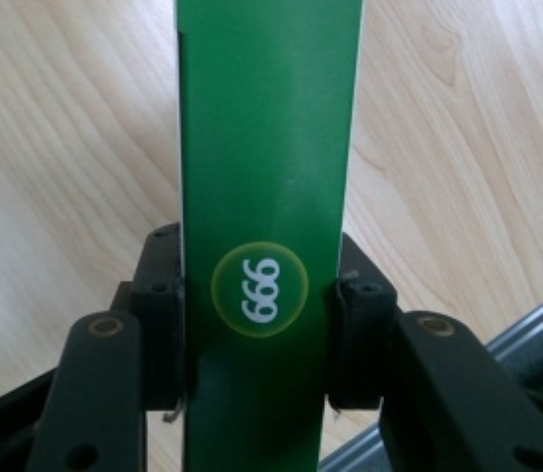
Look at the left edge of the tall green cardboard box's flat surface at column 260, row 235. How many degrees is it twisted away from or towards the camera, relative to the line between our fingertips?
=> 0 degrees
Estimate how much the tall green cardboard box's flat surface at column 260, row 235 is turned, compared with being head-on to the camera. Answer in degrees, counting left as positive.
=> -7
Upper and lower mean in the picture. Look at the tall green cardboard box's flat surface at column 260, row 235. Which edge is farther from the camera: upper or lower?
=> lower
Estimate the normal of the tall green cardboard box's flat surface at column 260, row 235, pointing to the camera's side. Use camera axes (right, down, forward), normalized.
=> (0.14, 0.24, -0.96)
